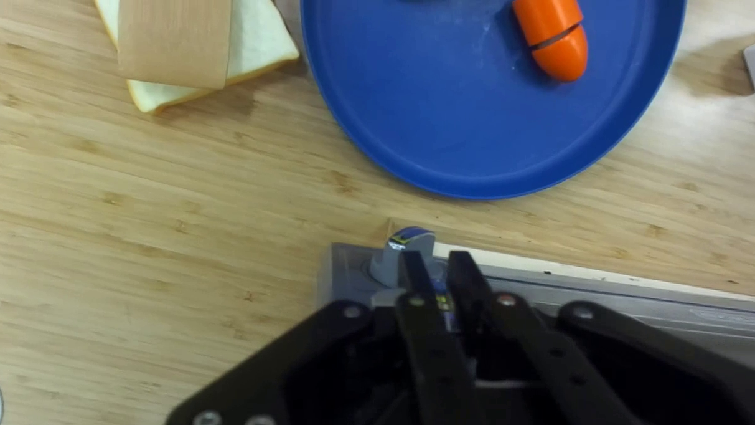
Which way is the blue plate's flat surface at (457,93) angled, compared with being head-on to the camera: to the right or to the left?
to the right
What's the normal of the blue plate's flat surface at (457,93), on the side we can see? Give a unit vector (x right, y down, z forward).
x=0.11, y=0.17, z=-0.98
